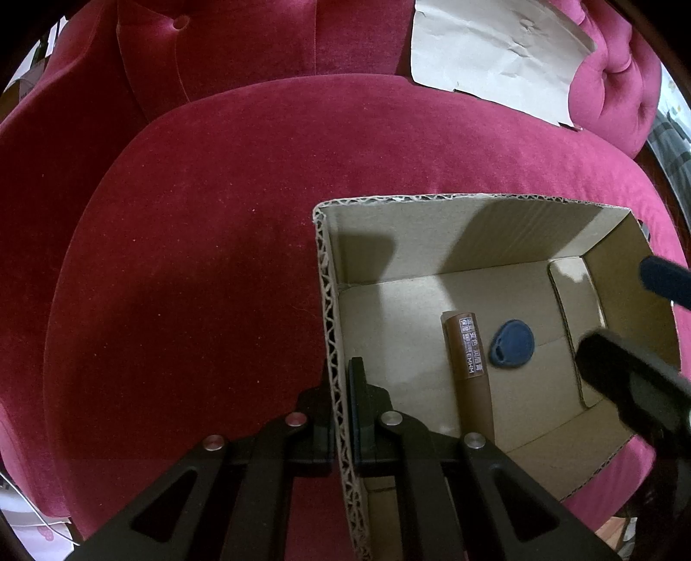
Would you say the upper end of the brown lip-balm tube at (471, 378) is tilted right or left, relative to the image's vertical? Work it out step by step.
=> Ends: upper (458, 313); lower (478, 444)
Result: Left.
